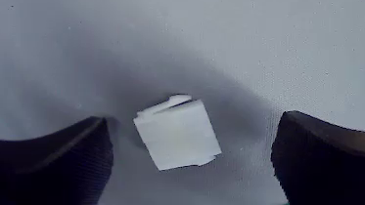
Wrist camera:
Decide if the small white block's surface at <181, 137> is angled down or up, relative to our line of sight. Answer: down
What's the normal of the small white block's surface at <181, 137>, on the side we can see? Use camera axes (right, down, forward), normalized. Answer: [0.00, 0.24, -0.97]
